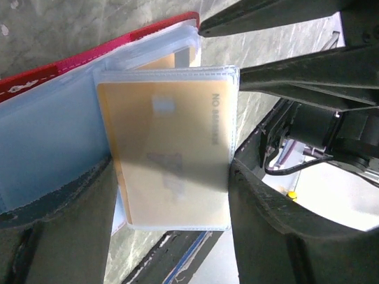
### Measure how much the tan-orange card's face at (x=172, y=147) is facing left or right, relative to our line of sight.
left by 6 degrees

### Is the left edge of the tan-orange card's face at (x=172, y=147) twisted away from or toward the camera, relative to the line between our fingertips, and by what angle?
away by 2 degrees

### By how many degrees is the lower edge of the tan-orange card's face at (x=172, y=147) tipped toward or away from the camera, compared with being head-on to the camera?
away by 36 degrees

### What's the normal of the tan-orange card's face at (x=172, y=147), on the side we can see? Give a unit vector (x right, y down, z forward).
x=-0.05, y=0.57, z=-0.82

